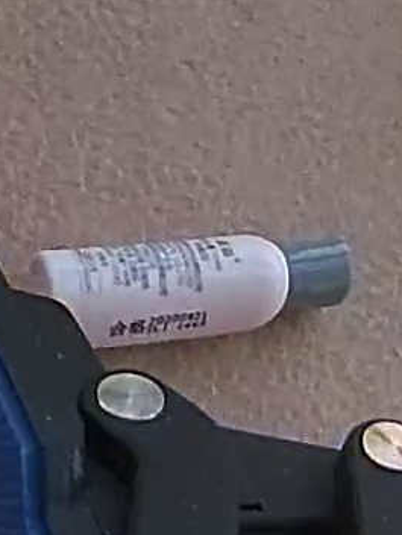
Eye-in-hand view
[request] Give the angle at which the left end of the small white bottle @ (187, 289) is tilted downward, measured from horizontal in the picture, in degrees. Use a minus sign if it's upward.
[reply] 4
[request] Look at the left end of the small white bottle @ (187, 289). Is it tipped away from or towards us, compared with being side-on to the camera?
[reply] Towards us
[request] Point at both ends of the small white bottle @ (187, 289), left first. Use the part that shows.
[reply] (18, 298) and (354, 273)
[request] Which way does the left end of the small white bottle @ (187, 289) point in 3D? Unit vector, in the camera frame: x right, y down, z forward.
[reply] [-0.88, 0.03, -0.48]
